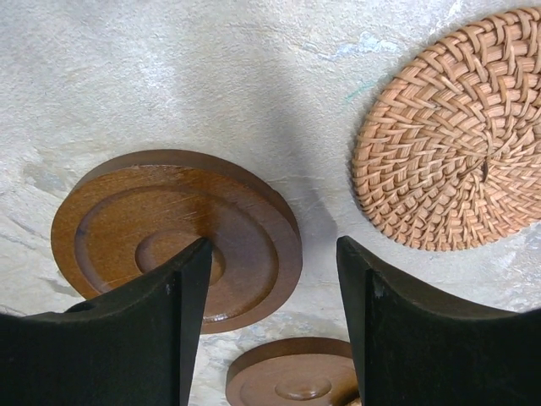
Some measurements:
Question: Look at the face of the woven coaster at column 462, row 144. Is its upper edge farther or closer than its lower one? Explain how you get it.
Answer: Normal (right, down, forward): [0.03, 0.60, -0.80]
Result: closer

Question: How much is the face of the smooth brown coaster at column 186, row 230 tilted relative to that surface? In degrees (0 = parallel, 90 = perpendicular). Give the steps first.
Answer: Normal (right, down, forward): [0.01, 0.60, -0.80]
Other normal: [0.03, 0.60, -0.80]
Result: 1 degree

